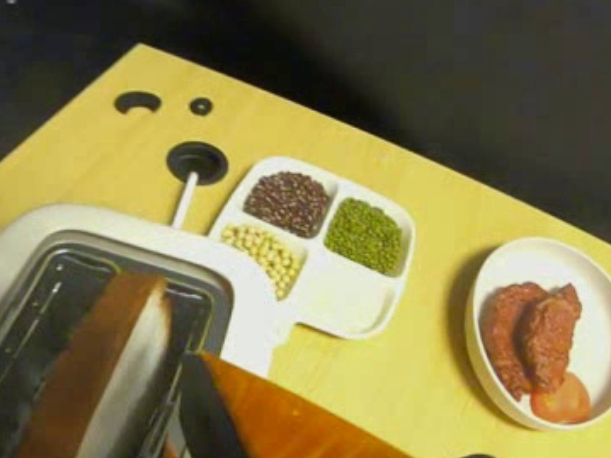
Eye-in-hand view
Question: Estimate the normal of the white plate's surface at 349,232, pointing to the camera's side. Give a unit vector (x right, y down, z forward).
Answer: [0.30, -0.62, -0.73]

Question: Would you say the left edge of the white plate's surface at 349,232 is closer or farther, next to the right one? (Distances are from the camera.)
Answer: closer

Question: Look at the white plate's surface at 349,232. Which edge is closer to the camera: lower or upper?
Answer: lower

